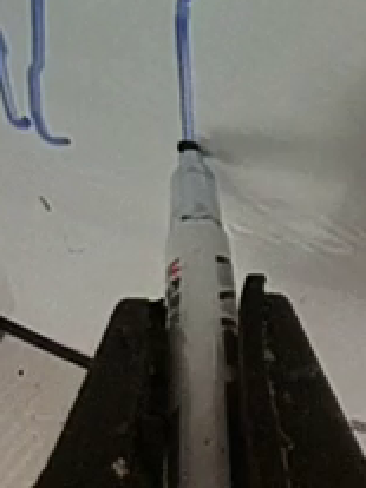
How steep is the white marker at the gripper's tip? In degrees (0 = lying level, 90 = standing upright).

49°

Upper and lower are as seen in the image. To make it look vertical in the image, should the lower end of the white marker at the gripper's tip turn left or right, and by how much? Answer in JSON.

{"turn": "left", "degrees": 2}

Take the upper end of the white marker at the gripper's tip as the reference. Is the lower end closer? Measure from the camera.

yes

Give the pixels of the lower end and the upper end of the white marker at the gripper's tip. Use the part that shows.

(207, 487) and (193, 142)

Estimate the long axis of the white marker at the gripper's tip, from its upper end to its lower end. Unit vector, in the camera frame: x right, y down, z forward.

x=0.00, y=0.43, z=-0.90

